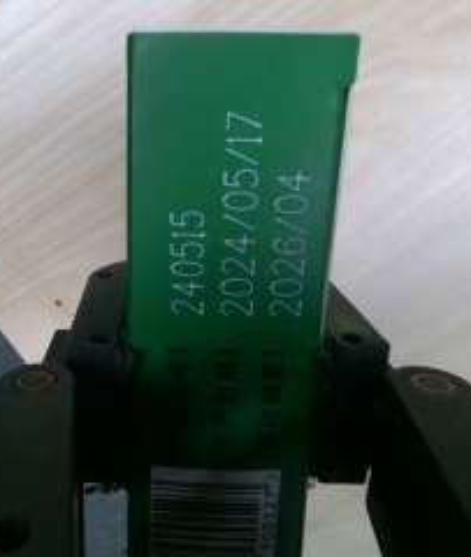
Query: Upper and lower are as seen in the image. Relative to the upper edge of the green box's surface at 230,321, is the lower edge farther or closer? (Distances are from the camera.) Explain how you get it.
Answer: Normal (right, down, forward): x=0.12, y=0.23, z=-0.97
Result: farther
